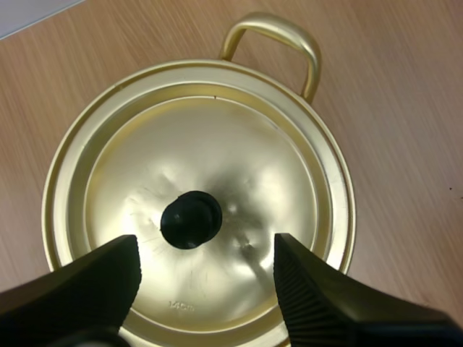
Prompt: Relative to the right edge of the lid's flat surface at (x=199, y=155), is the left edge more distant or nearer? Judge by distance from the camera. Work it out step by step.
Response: Normal (right, down, forward): x=-0.09, y=-0.08, z=-0.99
Result: More distant

